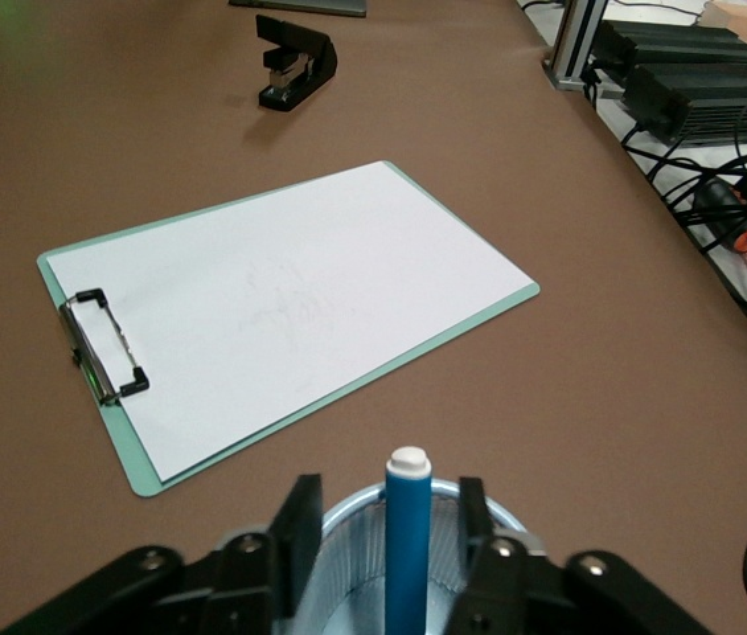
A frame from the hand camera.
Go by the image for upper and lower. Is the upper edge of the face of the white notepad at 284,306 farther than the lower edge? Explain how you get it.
Normal (right, down, forward): (0.06, -0.69, -0.72)
Result: Yes
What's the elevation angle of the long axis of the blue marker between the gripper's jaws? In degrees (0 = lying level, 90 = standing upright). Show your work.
Ends: lower 406,634; upper 408,447
Axis, upper to lower (right, down, forward): (-0.01, 1.00, 0.06)
Up: (0.06, -0.69, -0.72)
Result: 47°
